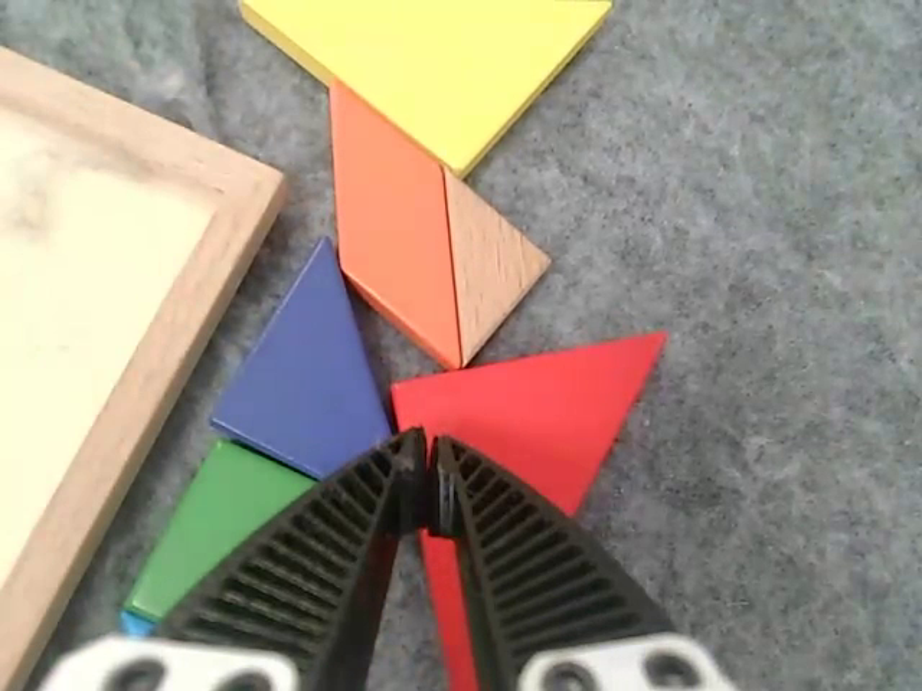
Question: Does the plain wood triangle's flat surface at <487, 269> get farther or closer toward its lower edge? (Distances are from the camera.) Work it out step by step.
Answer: Normal (right, down, forward): (0.22, -0.22, -0.95)
Result: Closer

